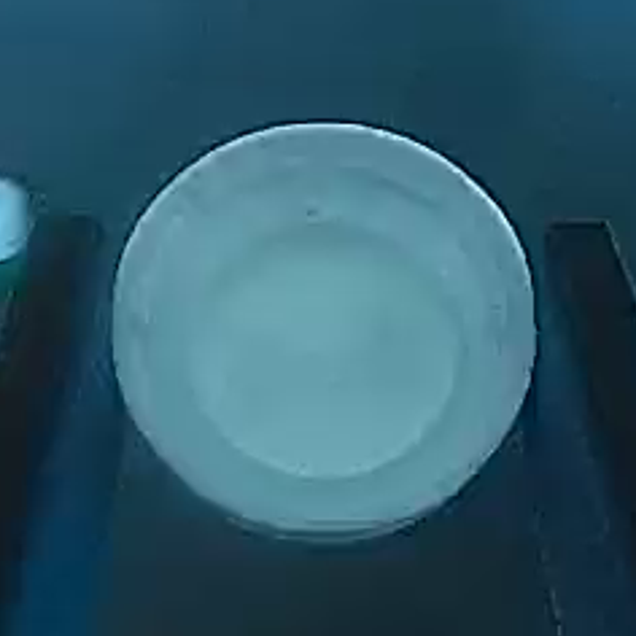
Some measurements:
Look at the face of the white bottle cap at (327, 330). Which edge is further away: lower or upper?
The upper edge.
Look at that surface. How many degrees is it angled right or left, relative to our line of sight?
4° left.
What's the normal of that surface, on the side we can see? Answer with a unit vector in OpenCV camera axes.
(-0.08, -0.17, -0.98)
